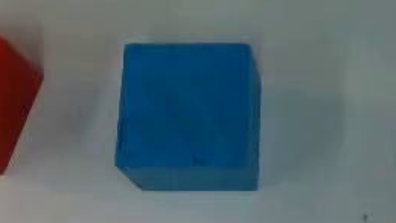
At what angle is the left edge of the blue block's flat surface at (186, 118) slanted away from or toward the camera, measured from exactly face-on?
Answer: 10 degrees away.
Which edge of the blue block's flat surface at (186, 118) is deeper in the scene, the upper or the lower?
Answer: Upper.
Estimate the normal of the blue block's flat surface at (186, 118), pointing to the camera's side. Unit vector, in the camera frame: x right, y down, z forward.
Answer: [-0.16, -0.31, -0.94]
